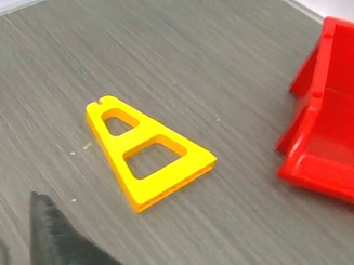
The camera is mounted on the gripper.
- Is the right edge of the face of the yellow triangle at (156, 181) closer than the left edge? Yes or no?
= no
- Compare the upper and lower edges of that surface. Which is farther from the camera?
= upper
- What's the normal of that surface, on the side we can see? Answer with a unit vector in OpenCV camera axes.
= (0.22, -0.65, -0.73)
